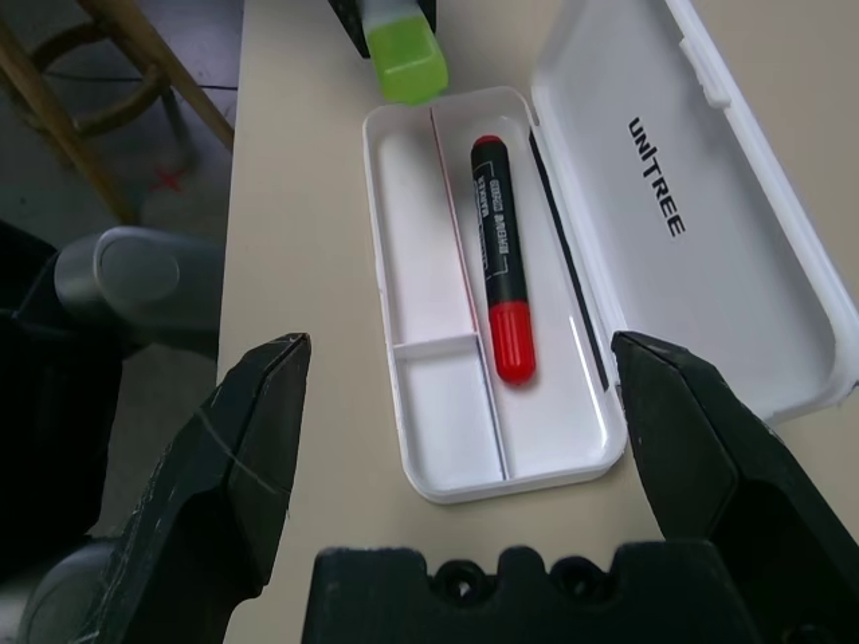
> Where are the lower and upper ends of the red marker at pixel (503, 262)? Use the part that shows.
(517, 384) and (487, 135)
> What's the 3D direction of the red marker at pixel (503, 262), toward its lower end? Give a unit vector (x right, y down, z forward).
x=0.05, y=0.92, z=-0.38
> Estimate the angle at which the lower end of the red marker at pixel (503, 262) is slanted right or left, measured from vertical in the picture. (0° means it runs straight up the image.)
right by 7 degrees
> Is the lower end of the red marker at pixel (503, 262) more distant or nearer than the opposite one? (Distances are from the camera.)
nearer
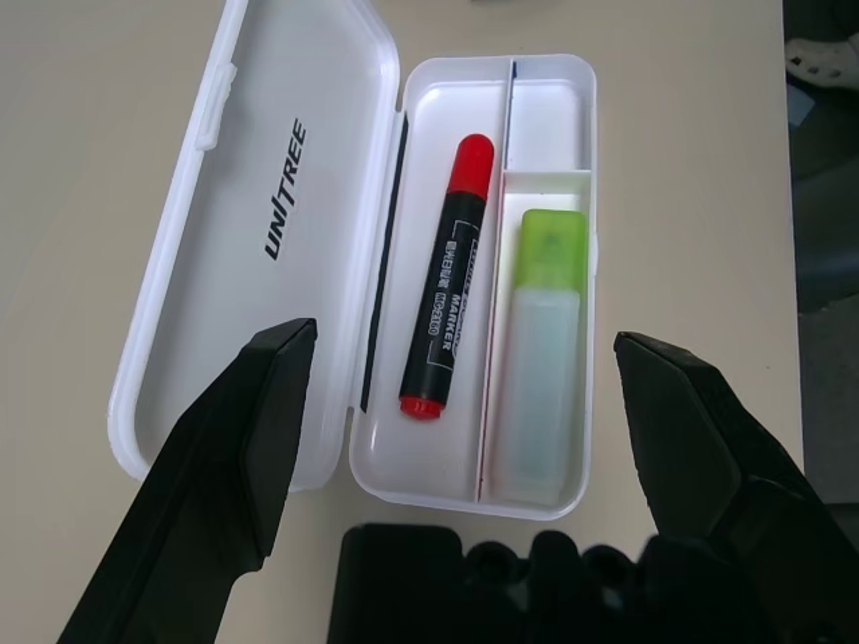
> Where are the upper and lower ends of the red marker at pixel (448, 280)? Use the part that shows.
(477, 134) and (420, 419)
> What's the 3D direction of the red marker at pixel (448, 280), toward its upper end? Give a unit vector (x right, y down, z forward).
x=0.19, y=-0.93, z=0.30
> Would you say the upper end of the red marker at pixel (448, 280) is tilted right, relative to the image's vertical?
yep
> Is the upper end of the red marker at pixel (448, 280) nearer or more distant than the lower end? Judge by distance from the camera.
more distant
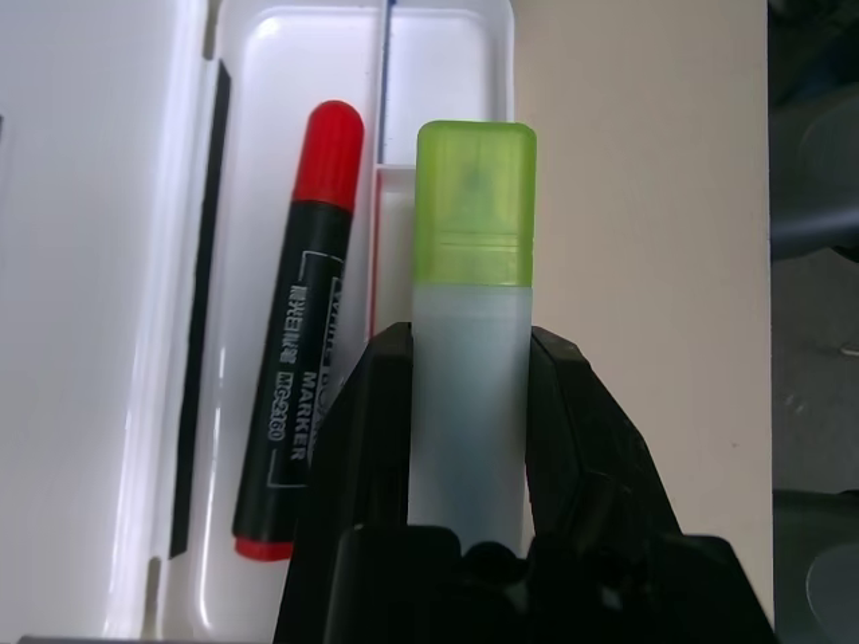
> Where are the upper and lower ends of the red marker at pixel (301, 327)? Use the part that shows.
(337, 101) and (266, 560)
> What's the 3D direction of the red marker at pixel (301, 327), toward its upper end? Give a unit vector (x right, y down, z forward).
x=0.11, y=-0.98, z=0.17
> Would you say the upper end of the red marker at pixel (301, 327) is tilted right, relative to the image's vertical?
yep
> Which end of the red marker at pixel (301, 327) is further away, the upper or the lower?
the upper end
